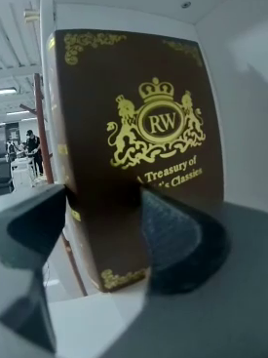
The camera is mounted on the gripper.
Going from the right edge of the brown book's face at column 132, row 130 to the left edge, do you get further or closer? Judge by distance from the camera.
Closer

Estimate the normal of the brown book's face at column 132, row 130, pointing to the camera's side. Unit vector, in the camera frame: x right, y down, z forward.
[0.43, 0.31, -0.85]

